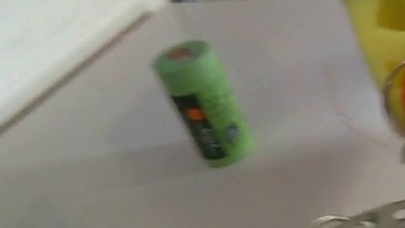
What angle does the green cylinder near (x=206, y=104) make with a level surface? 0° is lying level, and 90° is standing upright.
87 degrees
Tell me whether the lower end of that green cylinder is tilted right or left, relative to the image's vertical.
right
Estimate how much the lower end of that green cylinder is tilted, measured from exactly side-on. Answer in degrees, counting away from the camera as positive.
27
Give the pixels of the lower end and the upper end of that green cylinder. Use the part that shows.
(x=234, y=162) and (x=177, y=44)
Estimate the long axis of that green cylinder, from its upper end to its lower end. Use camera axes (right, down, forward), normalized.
x=0.38, y=0.80, z=0.46
